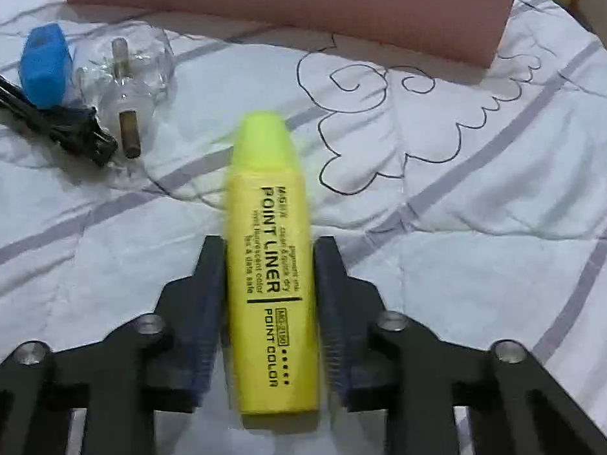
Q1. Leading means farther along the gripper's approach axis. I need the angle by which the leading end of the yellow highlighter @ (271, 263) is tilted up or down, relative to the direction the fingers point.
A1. 38 deg up

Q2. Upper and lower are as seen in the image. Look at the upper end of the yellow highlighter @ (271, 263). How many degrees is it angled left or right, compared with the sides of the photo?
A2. 5 deg left

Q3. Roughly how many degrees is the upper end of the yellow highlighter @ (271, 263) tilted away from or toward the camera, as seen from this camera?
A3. 24 deg away

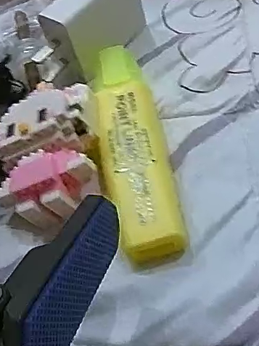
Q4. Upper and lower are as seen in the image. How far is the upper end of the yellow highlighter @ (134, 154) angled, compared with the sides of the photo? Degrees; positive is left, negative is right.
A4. 12

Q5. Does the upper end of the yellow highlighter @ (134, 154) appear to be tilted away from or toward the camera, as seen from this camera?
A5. Away

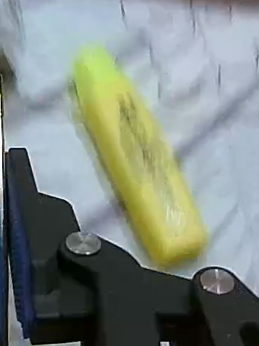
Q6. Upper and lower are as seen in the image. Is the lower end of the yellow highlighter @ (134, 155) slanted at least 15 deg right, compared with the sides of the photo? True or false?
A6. True

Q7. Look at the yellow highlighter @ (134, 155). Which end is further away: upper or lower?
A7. Upper

